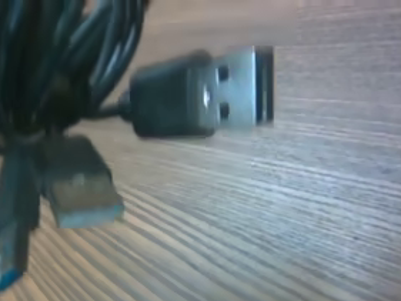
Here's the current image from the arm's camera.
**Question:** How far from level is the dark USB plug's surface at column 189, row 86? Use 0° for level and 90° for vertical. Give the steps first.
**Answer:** Normal (right, down, forward): (-0.68, 0.19, -0.71)
Up: (-0.53, -0.54, -0.65)
Result: 44 deg

